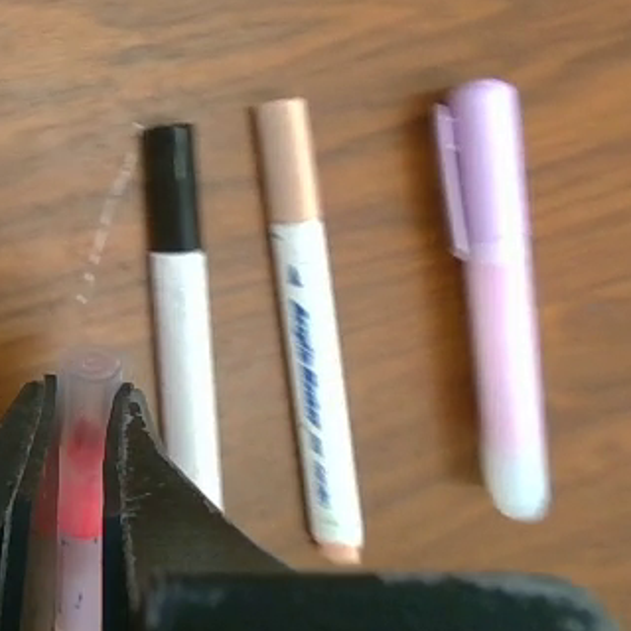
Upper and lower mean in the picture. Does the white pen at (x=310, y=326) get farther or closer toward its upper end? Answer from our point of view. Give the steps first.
Ends: upper (x=278, y=100); lower (x=341, y=563)
Axis, lower to upper (right, down, forward): (-0.12, -0.97, -0.23)
Result: Closer.
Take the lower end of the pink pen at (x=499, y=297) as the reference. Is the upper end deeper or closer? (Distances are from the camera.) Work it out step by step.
Ends: upper (x=474, y=82); lower (x=524, y=519)
Axis, lower to upper (right, down, forward): (-0.15, -0.95, -0.26)
Result: Closer.
